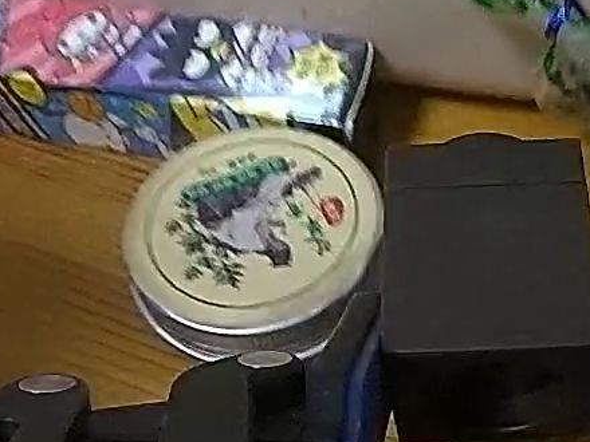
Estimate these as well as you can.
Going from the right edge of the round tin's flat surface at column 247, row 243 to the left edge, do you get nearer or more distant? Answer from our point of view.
more distant

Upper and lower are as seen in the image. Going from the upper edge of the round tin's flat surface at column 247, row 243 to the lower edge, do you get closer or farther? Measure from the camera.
closer

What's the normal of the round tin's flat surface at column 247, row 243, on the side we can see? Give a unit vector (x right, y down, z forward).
[-0.14, -0.63, -0.77]

